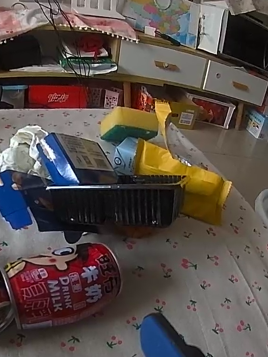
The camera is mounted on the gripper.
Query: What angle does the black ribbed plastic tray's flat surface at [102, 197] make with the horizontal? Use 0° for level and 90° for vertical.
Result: 78 degrees.
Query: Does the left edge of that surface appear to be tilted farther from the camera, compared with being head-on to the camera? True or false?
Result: True.
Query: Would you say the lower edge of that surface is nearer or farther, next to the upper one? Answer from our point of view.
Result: Farther.
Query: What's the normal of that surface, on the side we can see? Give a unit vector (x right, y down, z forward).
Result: x=-0.20, y=0.29, z=-0.94
